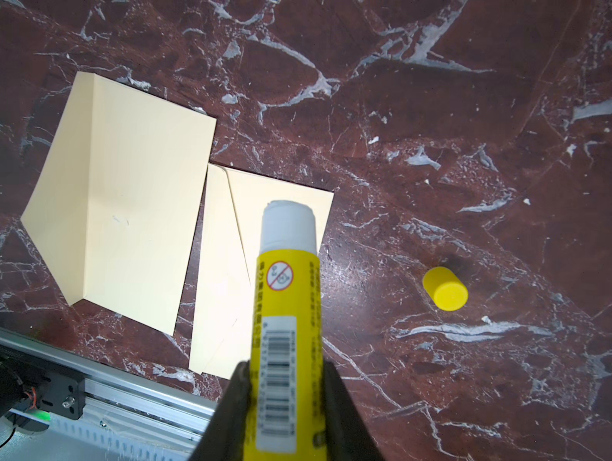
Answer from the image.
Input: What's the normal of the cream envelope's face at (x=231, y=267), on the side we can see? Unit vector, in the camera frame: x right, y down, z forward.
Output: x=-0.07, y=0.32, z=-0.95
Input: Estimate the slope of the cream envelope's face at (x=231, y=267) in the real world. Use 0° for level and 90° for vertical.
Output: 0°
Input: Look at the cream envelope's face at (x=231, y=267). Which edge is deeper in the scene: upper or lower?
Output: lower
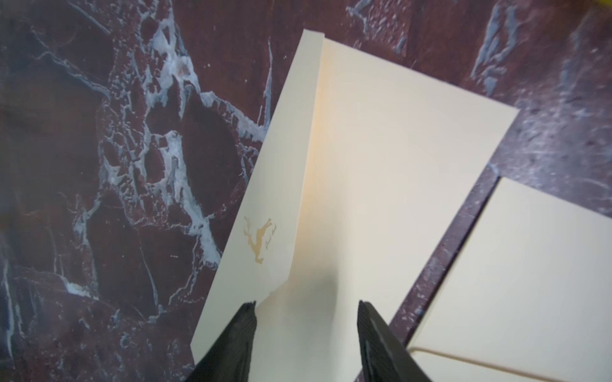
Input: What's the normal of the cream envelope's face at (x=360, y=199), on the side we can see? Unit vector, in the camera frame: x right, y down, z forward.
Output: x=-0.28, y=0.11, z=-0.95
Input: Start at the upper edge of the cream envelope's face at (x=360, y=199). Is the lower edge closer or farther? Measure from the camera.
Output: farther
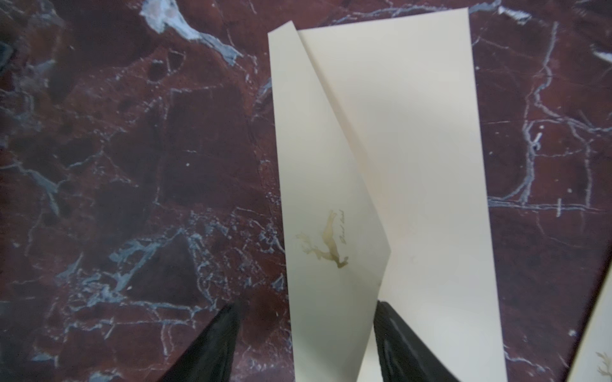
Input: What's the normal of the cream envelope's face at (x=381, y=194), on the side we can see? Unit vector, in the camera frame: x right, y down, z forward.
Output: x=-0.03, y=-0.03, z=-1.00
